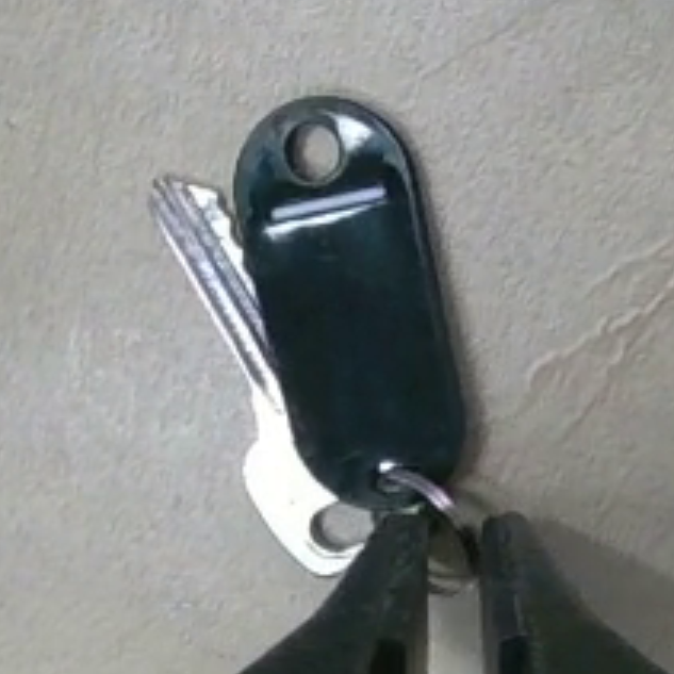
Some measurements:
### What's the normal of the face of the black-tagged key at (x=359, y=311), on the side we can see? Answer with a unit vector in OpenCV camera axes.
[-0.34, 0.19, -0.92]

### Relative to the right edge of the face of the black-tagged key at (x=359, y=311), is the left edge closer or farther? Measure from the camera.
farther

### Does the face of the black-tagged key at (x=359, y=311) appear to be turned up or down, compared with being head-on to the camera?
down

